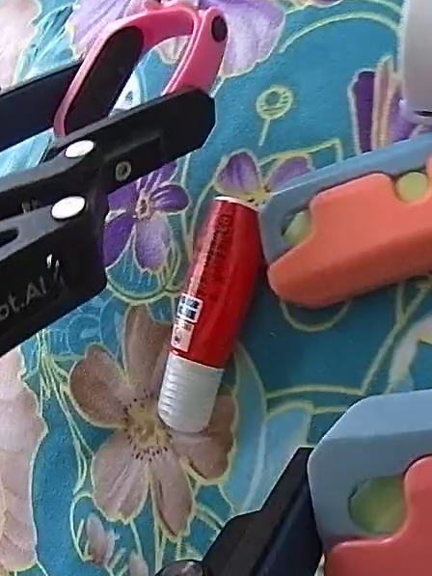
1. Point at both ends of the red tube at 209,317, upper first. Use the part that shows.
247,203 and 178,433
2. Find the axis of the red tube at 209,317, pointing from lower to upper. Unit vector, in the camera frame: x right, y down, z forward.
x=0.31, y=-0.95, z=-0.06
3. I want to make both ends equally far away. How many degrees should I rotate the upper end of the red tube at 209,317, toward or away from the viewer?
turn it 6° away from the viewer
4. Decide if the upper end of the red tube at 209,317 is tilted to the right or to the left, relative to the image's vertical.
right
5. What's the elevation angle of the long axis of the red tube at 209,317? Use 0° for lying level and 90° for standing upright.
4°
